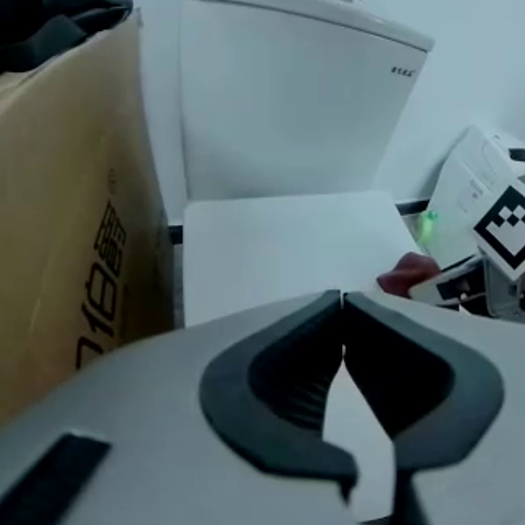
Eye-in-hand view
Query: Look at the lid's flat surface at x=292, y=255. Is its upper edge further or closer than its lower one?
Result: further
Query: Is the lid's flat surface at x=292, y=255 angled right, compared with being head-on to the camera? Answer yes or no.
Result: yes
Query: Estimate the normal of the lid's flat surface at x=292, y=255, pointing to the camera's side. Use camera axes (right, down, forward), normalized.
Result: (0.09, -0.40, -0.91)
